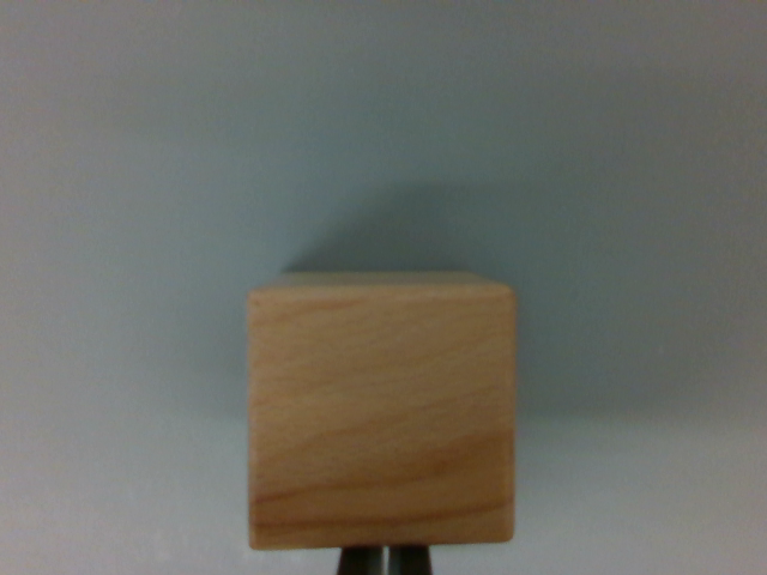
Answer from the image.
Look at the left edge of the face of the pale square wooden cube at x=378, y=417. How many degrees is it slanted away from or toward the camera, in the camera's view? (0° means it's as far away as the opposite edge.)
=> 2 degrees toward the camera
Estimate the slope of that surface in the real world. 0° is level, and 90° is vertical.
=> 4 degrees
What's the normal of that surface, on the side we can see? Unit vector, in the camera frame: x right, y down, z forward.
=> x=0.04, y=0.03, z=-1.00
